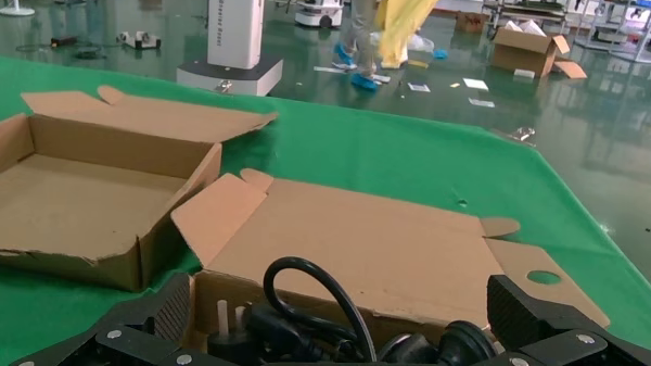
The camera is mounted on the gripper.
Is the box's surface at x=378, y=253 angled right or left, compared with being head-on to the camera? Right
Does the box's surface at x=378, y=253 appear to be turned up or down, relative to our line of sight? Up
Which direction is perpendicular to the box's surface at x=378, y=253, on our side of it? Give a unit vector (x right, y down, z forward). x=0.14, y=-0.93, z=-0.33
